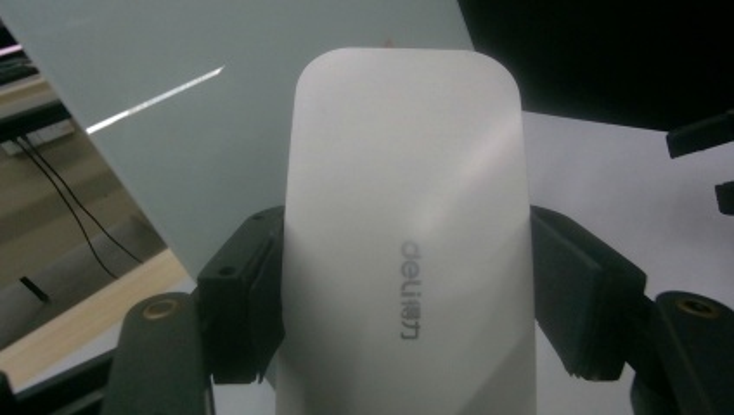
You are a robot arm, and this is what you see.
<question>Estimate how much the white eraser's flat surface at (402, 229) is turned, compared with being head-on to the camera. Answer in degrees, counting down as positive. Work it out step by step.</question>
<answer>Normal (right, down, forward): (0.03, -0.17, -0.99)
Result: -7</answer>
